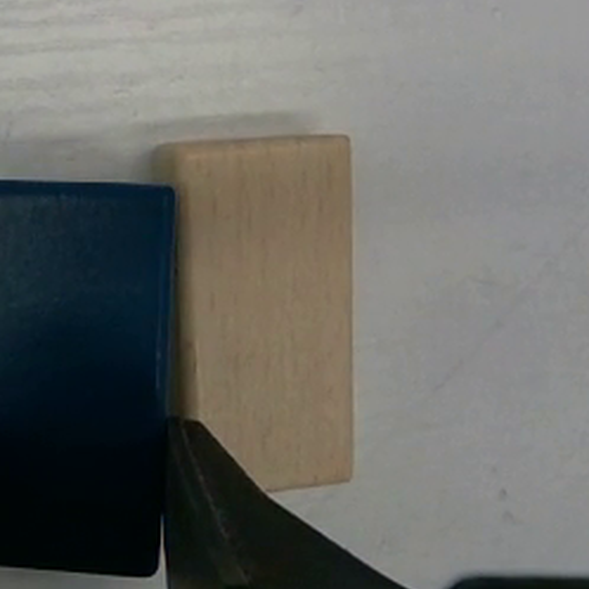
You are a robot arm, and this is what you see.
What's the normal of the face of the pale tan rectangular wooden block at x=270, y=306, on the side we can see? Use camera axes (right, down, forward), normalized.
x=0.38, y=0.15, z=-0.91
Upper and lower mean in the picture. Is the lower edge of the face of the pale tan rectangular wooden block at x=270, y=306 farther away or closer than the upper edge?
farther away
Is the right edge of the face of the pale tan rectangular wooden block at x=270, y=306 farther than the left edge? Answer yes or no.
yes
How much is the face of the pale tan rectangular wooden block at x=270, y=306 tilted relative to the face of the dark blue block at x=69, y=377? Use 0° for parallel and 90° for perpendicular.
10 degrees
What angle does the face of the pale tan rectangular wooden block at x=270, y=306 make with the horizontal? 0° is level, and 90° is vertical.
1 degree
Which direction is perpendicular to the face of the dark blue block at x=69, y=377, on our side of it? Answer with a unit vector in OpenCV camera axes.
x=0.22, y=0.11, z=-0.97
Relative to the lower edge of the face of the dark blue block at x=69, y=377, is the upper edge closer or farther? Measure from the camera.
closer
